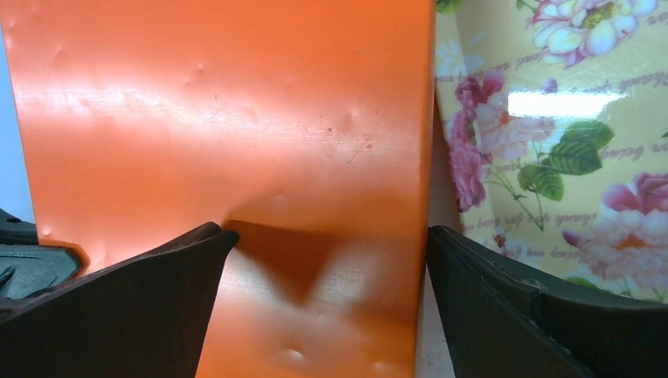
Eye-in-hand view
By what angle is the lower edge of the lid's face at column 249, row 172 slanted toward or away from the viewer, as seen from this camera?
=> away by 7 degrees
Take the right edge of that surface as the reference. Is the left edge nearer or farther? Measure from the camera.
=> farther
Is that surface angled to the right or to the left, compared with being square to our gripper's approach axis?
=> left
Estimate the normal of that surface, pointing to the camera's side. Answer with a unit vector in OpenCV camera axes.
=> (-0.28, 0.15, -0.95)
